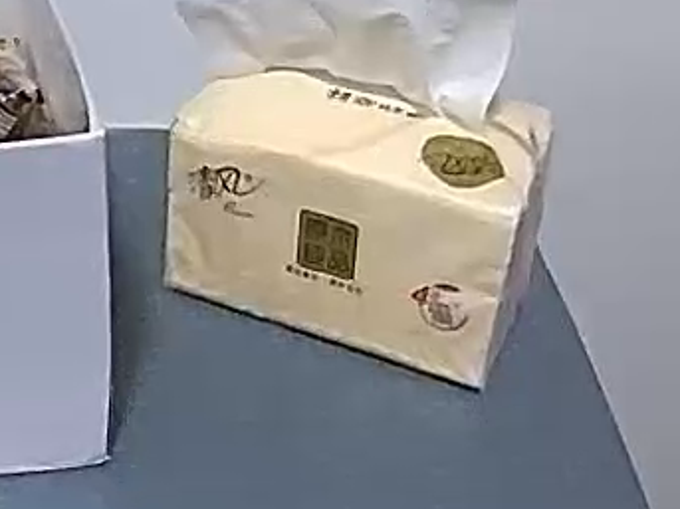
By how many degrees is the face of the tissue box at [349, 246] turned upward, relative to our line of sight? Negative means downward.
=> -30
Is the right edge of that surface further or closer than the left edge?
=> Closer
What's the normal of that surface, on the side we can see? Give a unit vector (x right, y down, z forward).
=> x=-0.33, y=0.48, z=-0.82
